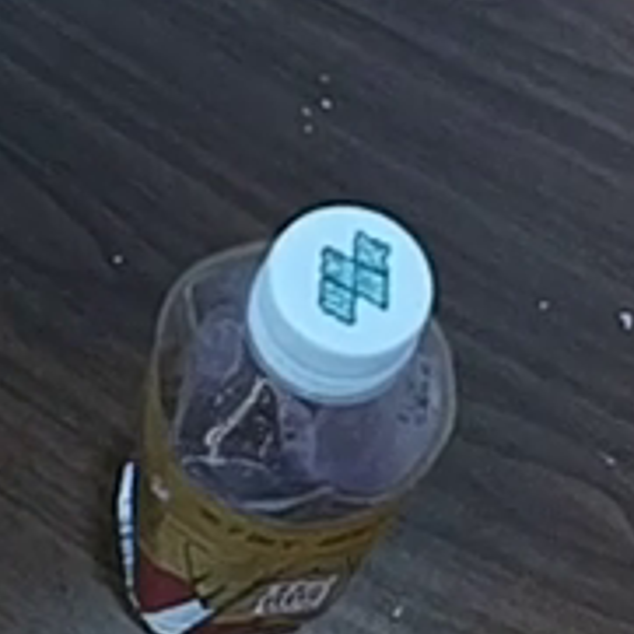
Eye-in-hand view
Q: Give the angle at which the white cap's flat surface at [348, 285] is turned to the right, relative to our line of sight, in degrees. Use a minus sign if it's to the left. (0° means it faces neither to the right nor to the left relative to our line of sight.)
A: 14
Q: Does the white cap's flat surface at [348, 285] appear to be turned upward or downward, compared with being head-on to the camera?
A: upward
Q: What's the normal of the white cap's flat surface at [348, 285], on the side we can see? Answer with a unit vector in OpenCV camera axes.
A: [0.19, -0.41, -0.89]
